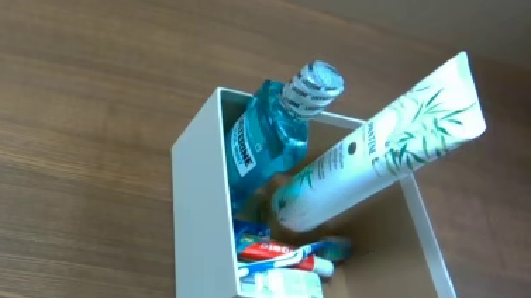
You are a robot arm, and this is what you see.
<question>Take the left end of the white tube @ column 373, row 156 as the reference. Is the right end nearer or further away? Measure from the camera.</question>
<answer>nearer</answer>
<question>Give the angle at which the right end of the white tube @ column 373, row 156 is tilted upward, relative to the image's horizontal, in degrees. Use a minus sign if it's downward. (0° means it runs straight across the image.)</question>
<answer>34</answer>
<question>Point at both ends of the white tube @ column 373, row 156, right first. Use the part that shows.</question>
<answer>column 492, row 76 and column 278, row 220</answer>
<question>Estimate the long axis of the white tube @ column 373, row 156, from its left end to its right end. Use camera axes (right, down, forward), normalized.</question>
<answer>(0.56, -0.54, -0.62)</answer>
